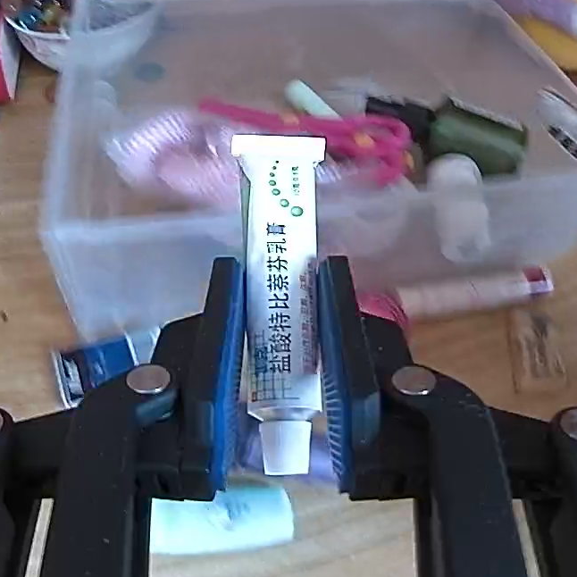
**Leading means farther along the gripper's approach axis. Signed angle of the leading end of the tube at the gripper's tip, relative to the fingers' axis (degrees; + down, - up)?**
-56

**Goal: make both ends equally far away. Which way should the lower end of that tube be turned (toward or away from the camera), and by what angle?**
Turn it 1 deg away from the camera

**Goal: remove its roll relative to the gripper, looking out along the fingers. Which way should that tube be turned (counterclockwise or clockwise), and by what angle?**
Turn it 1 deg clockwise

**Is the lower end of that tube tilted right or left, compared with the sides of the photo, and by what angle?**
1 deg right

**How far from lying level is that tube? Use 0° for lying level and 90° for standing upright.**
30 deg

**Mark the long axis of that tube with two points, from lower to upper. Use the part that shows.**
(285,476) and (279,133)

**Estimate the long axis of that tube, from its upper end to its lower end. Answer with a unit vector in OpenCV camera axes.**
(0.02, 1.00, -0.04)

